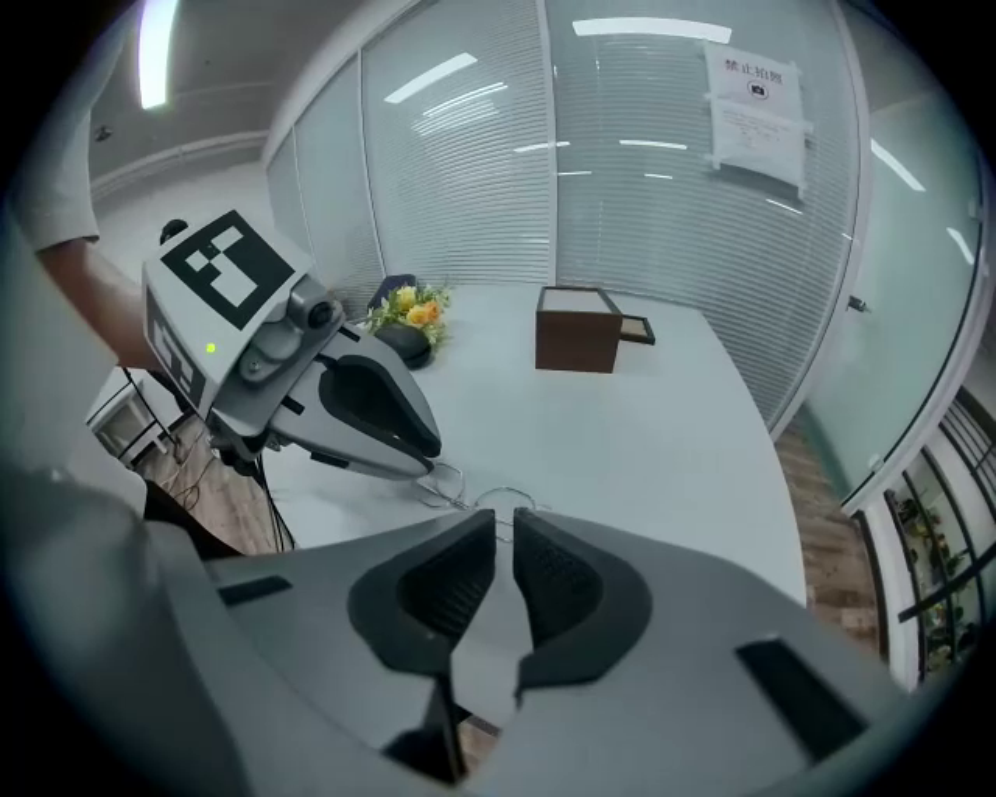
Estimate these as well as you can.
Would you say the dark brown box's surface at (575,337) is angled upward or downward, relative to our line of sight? Down
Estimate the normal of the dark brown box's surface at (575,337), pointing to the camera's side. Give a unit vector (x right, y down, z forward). (-0.20, 0.59, -0.78)
